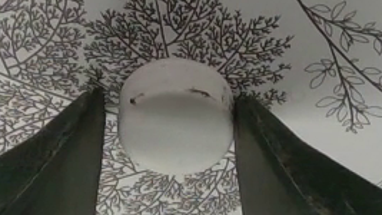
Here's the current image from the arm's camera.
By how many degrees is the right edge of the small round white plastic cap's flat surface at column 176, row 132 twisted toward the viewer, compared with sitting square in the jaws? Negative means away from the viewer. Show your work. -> Normal (right, down, forward): [0.06, 0.62, -0.78]
Line between the fingertips: [1.00, 0.00, 0.03]
Result: -2
